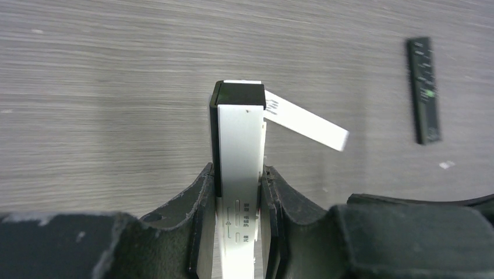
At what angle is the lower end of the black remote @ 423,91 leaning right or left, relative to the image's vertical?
6° right.

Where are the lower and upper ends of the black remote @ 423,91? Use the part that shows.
429,144 and 417,36

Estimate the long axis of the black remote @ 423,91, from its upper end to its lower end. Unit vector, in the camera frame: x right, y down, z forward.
(0.17, 0.98, 0.09)

